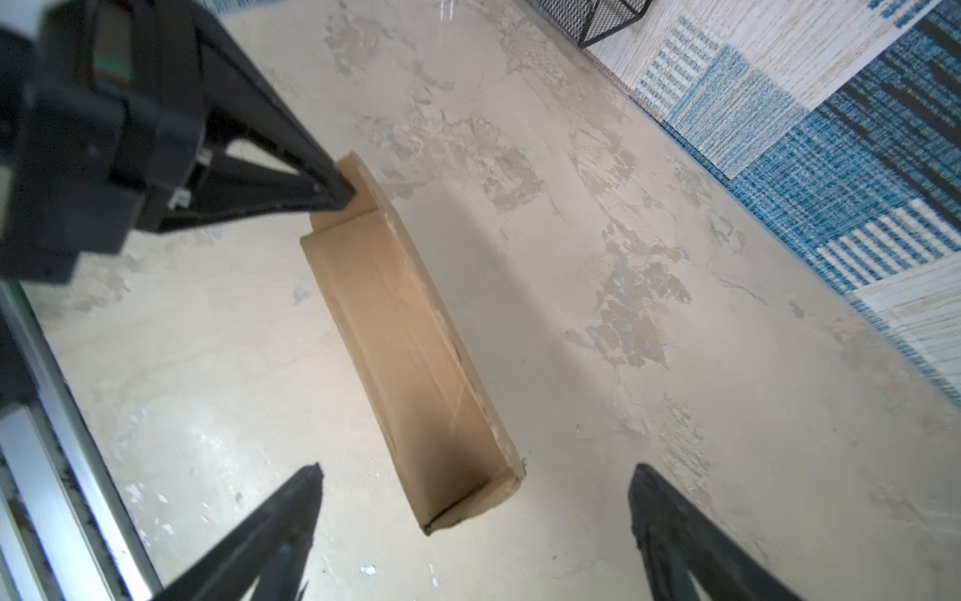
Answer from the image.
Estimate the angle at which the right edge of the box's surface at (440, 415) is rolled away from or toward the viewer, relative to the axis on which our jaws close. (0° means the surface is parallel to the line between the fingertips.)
Toward by 3°.

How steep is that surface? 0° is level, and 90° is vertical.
12°.

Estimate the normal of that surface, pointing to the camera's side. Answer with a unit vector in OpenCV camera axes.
[-0.03, -0.32, -0.95]

